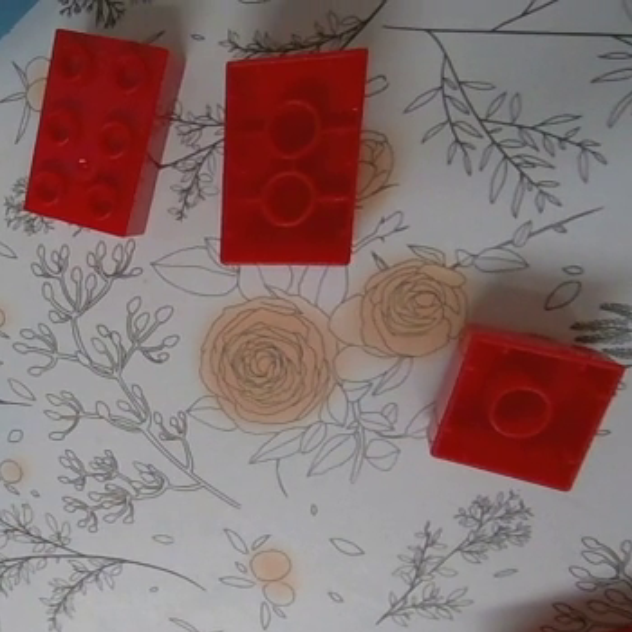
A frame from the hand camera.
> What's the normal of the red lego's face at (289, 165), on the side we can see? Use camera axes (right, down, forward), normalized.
x=-0.10, y=0.15, z=-0.98
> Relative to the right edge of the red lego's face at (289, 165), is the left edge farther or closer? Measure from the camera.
Farther
